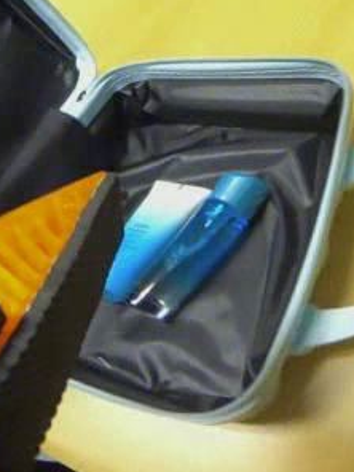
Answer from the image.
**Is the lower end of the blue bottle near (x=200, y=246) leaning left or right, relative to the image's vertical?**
left

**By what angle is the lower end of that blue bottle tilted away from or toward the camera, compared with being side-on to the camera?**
toward the camera by 9°

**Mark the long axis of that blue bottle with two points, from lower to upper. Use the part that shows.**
(x=145, y=313) and (x=253, y=175)

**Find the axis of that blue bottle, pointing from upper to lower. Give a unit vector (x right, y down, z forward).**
[-0.55, 0.82, -0.14]

